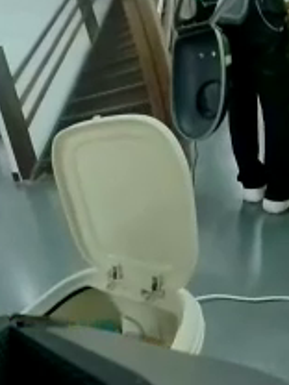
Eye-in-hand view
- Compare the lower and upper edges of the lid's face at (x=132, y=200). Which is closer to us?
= Upper.
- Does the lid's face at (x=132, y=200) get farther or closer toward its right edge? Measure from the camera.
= Closer.
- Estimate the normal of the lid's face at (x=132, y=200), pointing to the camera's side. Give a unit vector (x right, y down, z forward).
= (-0.45, 0.42, -0.79)
